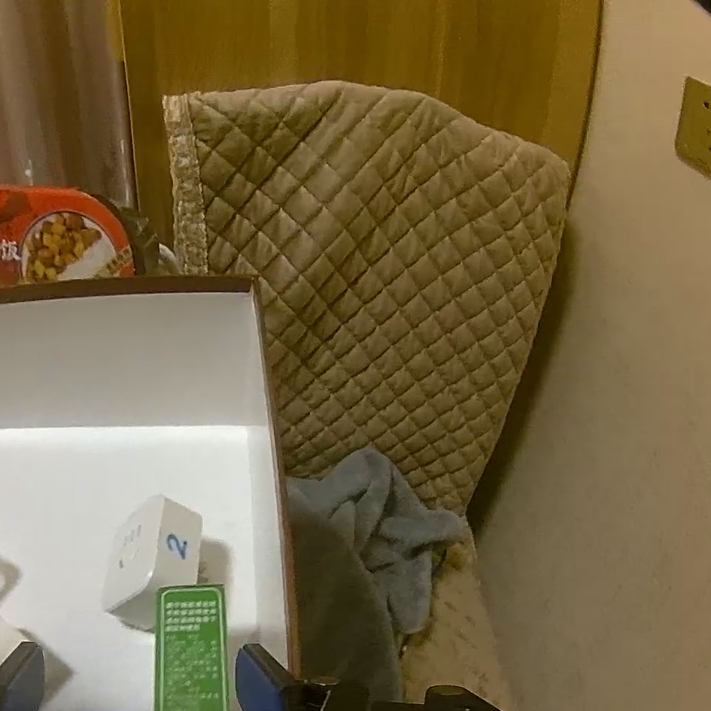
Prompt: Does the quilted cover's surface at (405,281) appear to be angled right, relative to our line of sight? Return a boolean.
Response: true

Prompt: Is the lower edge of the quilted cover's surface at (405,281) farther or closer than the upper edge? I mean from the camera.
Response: farther

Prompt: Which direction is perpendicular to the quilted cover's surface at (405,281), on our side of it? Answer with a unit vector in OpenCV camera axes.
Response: (0.24, 0.47, -0.85)

